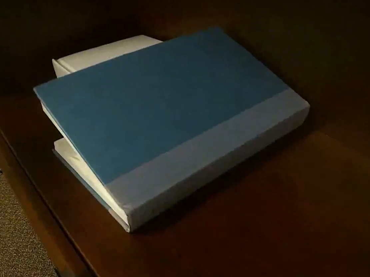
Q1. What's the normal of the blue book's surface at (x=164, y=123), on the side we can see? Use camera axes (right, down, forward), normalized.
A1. (0.16, -0.65, -0.74)

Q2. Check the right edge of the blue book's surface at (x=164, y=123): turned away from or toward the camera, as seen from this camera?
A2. Away.

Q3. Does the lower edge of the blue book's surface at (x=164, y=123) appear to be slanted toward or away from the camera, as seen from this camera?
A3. Toward.

